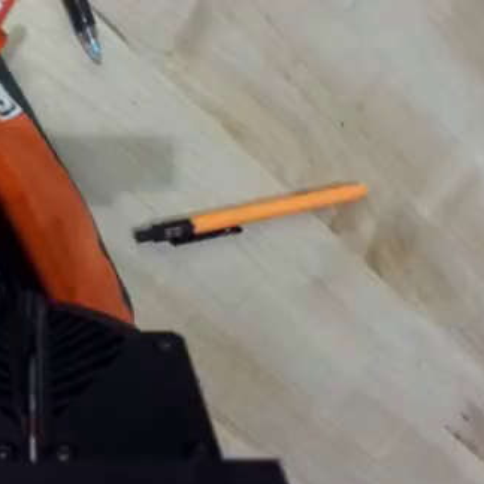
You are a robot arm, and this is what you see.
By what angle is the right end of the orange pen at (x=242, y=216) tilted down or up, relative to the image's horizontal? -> Up by 13 degrees.
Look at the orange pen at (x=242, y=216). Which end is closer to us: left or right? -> Left.
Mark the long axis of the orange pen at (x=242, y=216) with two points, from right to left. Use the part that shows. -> (x=366, y=187) and (x=136, y=241)
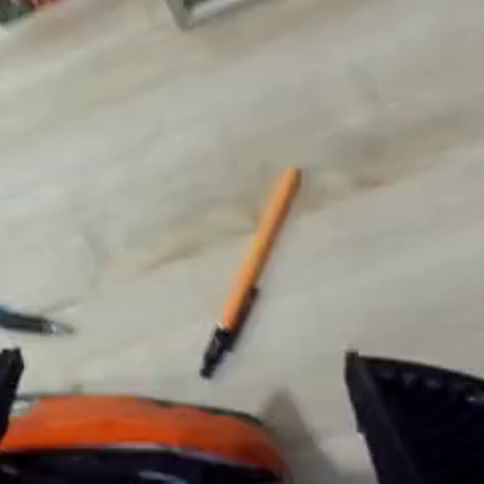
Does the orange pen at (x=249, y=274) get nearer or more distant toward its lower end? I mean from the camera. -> Nearer.
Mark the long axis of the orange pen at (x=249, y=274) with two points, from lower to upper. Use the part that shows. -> (x=207, y=378) and (x=293, y=168)
